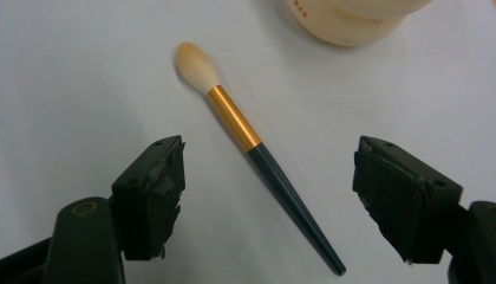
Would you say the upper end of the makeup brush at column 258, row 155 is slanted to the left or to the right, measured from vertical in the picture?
Left.
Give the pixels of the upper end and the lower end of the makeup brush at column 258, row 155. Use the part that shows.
column 180, row 44 and column 343, row 274
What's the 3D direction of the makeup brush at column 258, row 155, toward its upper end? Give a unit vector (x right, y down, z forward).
[-0.58, -0.81, -0.04]
